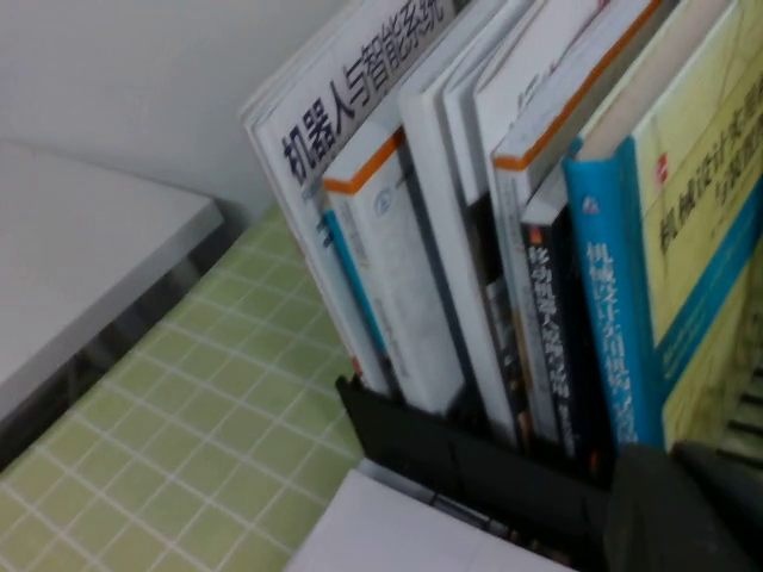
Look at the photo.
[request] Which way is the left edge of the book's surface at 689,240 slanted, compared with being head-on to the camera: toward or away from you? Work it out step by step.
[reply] Normal (right, down, forward): x=0.74, y=0.24, z=-0.63
Result: toward me
